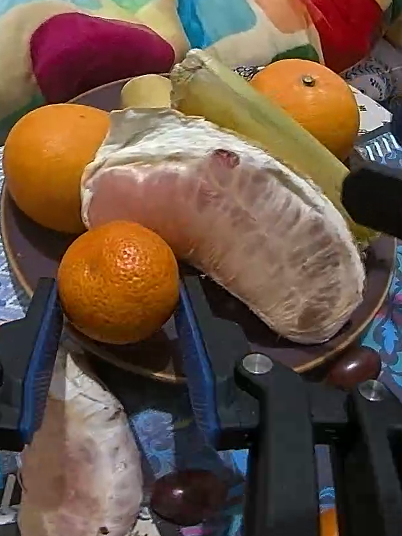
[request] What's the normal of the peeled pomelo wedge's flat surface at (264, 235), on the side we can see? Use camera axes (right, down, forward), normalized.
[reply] (0.02, 0.18, -0.98)
